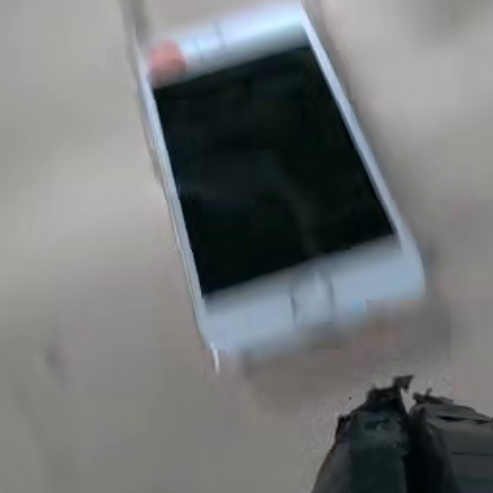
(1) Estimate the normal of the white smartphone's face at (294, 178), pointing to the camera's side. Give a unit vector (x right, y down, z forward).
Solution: x=-0.19, y=-0.52, z=-0.83
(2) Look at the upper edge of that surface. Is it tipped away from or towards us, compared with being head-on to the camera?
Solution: Away from us
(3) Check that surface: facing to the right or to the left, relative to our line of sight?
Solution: To the left
